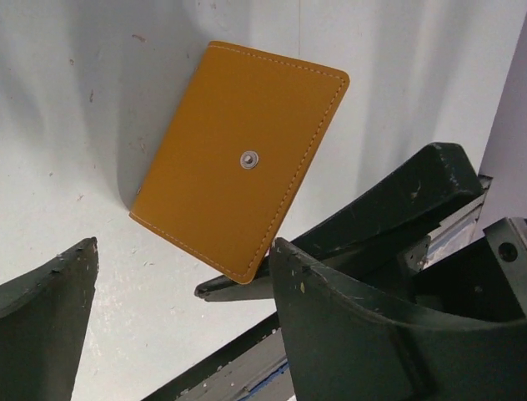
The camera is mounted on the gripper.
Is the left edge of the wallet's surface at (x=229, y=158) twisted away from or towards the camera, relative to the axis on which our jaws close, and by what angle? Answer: away by 31 deg
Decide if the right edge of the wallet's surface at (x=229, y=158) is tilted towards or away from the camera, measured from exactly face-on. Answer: towards
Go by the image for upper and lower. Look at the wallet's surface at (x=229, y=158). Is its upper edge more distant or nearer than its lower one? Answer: more distant
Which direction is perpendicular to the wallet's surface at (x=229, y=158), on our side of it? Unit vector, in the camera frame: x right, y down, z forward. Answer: (-0.33, -0.20, -0.92)
